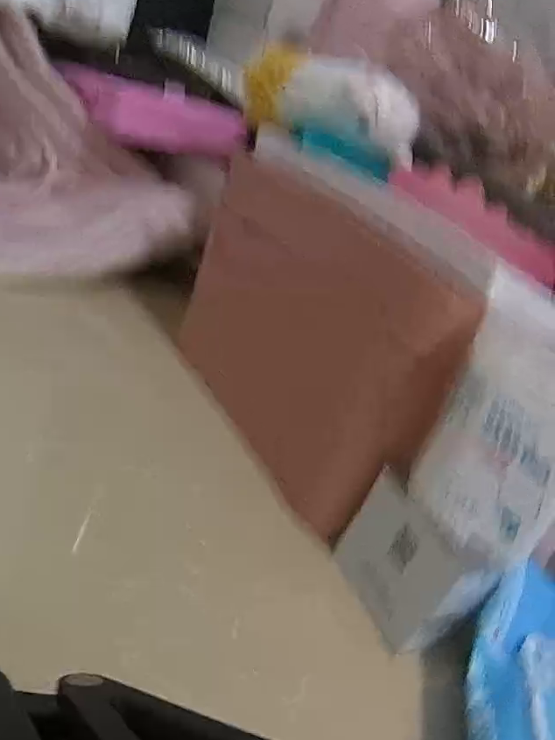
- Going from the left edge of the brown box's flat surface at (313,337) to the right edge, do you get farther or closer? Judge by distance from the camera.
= Closer.
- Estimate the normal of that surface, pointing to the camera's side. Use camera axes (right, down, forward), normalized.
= x=-0.74, y=-0.13, z=-0.65
